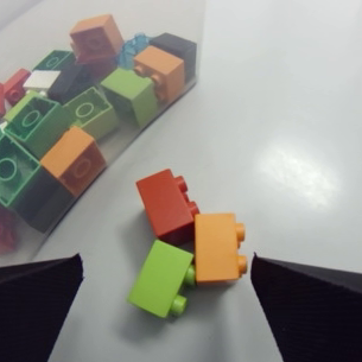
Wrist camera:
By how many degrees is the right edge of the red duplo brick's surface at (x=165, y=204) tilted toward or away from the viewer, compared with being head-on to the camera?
Toward by 7°
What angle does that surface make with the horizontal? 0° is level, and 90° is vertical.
1°
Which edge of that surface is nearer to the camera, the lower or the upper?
Lower
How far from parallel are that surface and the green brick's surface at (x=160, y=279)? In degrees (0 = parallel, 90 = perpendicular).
0°
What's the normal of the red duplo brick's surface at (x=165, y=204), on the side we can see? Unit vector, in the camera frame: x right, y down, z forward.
[-0.07, -0.45, -0.89]
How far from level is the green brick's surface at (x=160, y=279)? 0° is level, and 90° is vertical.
1°
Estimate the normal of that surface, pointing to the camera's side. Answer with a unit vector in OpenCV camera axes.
[-0.07, -0.45, -0.89]
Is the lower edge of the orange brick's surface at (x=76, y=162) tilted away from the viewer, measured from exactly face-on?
Yes
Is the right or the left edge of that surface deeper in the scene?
Right
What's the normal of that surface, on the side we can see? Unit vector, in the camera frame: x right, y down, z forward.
[0.79, 0.56, -0.25]
